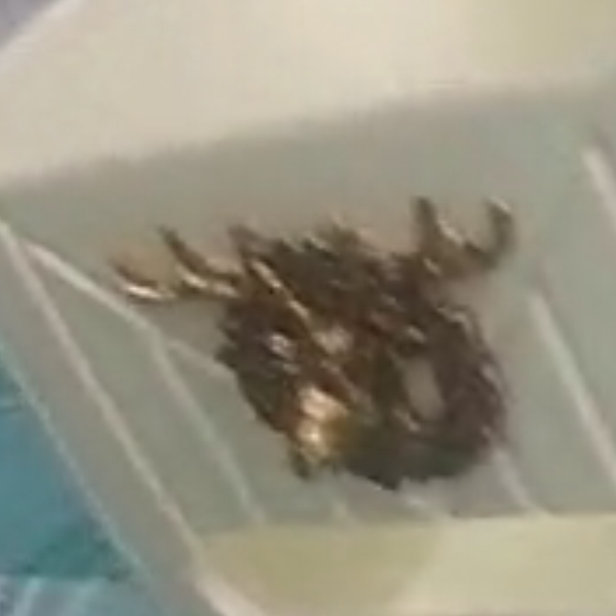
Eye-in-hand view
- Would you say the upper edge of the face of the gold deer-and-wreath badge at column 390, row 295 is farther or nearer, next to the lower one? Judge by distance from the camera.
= Nearer
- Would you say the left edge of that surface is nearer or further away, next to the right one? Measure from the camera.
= Further away
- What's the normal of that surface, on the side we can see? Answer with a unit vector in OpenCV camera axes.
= [-0.49, 0.60, -0.63]
